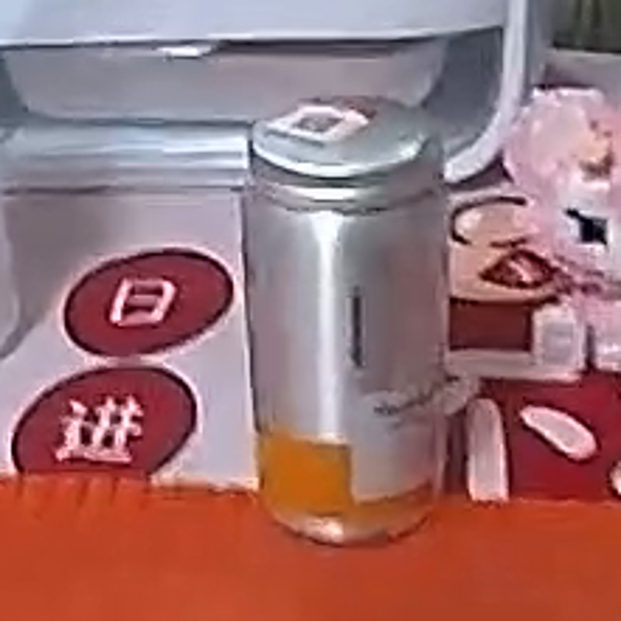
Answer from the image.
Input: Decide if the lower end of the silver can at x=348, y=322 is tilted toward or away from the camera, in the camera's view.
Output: Away from the camera
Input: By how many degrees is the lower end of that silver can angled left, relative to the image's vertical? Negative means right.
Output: -1
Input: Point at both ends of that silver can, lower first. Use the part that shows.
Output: x=355, y=543 and x=344, y=103
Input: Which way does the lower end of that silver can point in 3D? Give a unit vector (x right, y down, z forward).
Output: x=0.04, y=0.89, z=0.45
